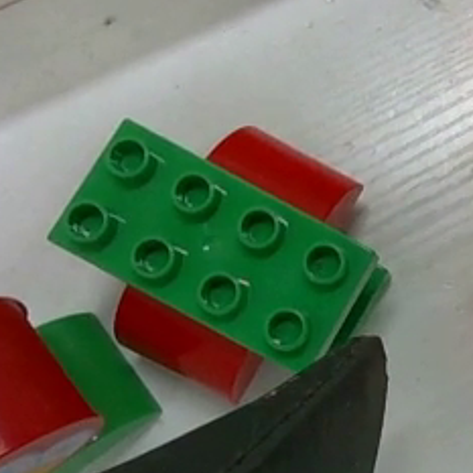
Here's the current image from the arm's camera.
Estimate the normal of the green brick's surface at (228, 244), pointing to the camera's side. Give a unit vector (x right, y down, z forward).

x=-0.24, y=-0.21, z=-0.95

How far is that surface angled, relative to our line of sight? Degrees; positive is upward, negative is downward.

12

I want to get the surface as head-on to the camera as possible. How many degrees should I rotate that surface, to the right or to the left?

Turn it right by 15°.

